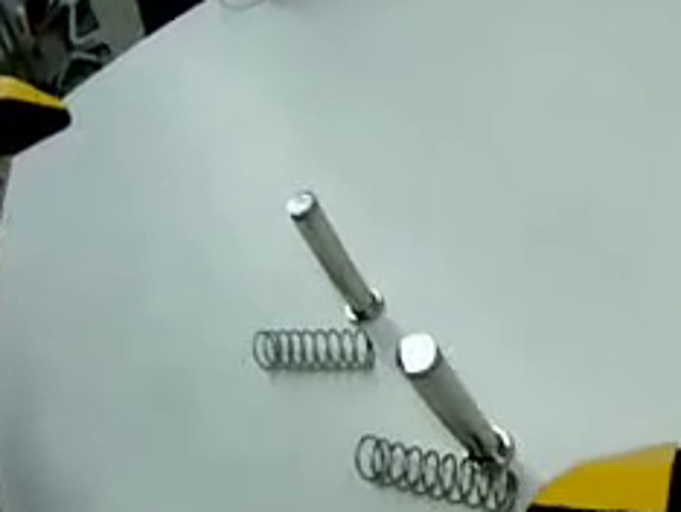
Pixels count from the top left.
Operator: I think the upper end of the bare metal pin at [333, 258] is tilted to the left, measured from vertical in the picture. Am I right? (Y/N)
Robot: Y
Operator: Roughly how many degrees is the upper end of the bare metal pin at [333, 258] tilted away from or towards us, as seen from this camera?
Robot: 38 degrees towards
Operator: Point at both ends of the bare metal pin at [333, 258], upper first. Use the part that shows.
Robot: [296, 194] and [374, 319]
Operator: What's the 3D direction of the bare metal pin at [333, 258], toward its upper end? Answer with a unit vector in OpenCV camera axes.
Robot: x=-0.44, y=-0.66, z=-0.61
